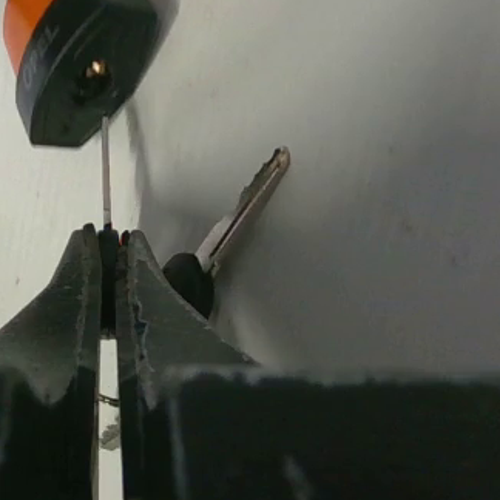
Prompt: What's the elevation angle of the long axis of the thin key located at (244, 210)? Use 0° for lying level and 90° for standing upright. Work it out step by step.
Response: Ends: upper (289, 150); lower (200, 269)
Axis, lower to upper (right, down, forward): [0.55, -0.70, -0.45]
Up: [-0.67, 0.09, -0.74]
Result: 6°

